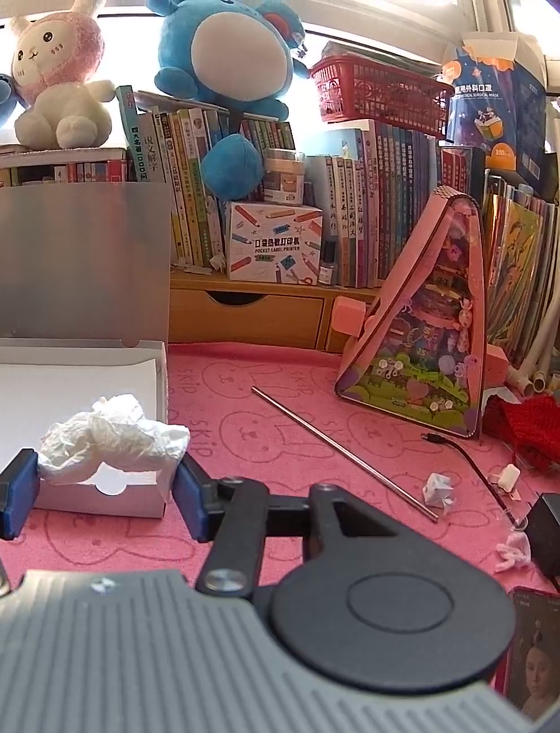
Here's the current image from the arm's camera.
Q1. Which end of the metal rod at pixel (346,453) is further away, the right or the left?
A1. The left end

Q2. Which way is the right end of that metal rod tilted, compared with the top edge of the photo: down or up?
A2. Down

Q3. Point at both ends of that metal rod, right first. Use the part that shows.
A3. (438,520) and (251,388)

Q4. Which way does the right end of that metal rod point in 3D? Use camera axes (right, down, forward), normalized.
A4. (0.73, 0.41, -0.54)

